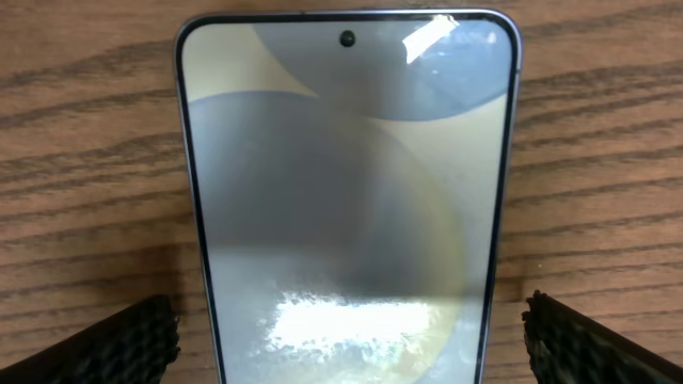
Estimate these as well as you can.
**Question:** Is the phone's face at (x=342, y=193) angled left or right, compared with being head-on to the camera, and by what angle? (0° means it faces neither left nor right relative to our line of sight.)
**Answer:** 2 degrees right

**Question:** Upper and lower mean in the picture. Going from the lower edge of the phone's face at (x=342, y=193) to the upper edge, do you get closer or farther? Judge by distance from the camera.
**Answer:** closer

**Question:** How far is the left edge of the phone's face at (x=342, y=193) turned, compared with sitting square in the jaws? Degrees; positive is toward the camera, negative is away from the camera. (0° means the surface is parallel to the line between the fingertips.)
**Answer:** 3

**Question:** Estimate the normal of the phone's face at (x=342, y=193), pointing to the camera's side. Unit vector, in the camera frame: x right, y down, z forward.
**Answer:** x=0.04, y=0.29, z=-0.96

